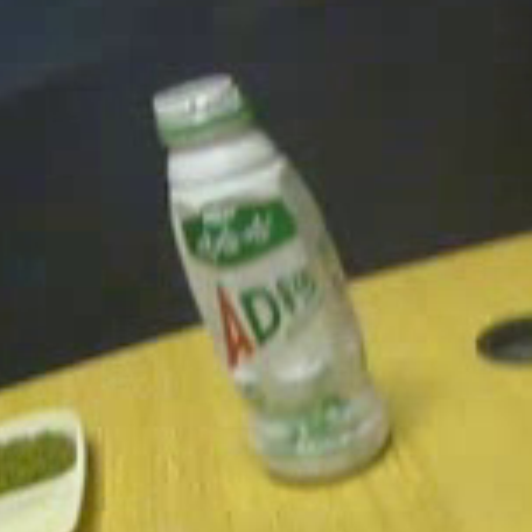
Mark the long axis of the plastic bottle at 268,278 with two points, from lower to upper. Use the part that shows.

338,477 and 191,81

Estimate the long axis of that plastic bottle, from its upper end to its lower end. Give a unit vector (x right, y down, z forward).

x=0.28, y=0.93, z=0.24

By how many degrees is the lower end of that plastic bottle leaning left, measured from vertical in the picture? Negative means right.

-20

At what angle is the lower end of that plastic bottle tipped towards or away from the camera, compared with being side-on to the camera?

away from the camera by 15 degrees

